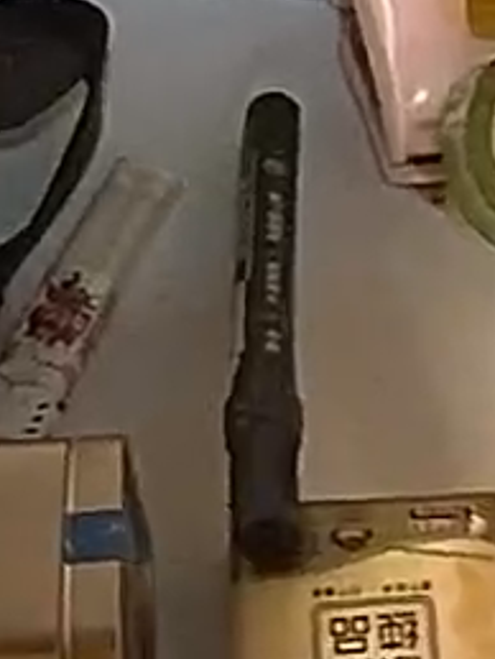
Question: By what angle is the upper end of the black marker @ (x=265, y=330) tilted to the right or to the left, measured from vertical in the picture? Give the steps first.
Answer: Ends: upper (x=272, y=93); lower (x=269, y=568)
Result: 0 degrees

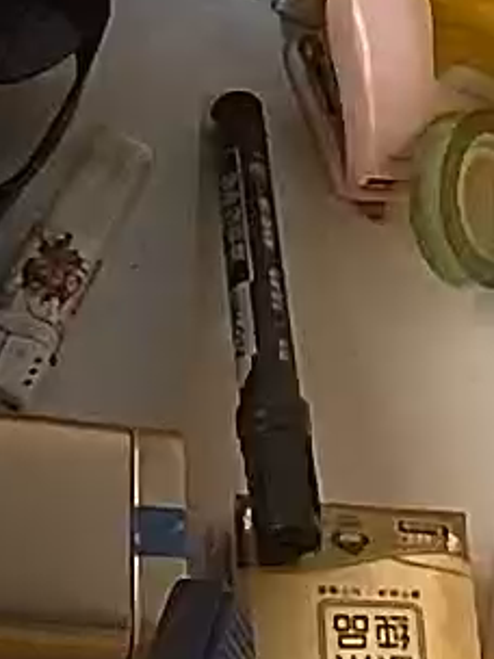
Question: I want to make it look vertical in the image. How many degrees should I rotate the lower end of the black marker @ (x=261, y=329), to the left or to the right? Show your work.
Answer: Ends: lower (x=291, y=565); upper (x=235, y=91)
Result: turn it left by 7 degrees

